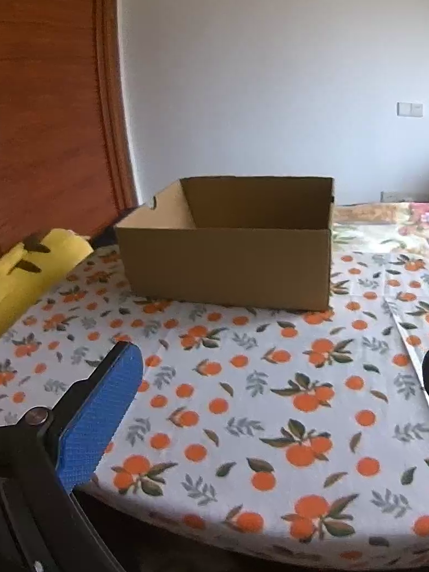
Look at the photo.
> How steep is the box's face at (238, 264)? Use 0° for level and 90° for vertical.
88°
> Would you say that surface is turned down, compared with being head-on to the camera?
yes
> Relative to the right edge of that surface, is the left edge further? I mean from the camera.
yes
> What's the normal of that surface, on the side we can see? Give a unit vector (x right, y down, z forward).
[-0.30, 0.59, -0.75]
